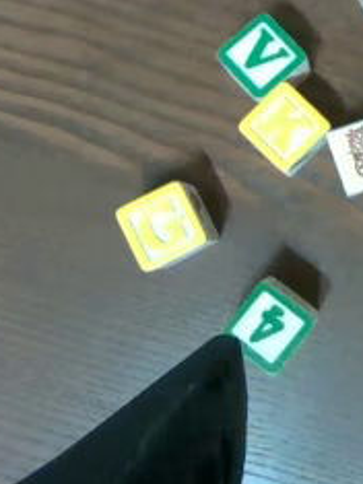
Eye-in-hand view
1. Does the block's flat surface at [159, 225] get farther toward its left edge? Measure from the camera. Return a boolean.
True
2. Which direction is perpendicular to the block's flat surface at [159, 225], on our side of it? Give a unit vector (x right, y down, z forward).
[-0.25, 0.06, -0.97]
